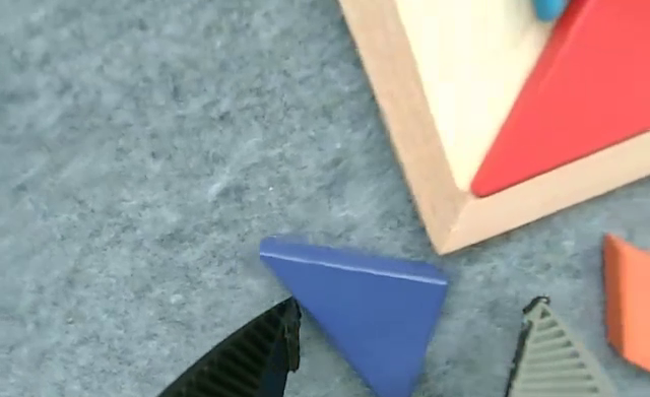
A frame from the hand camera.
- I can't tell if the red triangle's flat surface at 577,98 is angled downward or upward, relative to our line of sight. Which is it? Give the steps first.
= Normal (right, down, forward): [-0.01, 0.32, -0.95]
Result: Down
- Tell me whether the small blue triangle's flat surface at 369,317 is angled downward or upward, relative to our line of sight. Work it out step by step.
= Normal (right, down, forward): [-0.11, 0.33, -0.94]
Result: Down
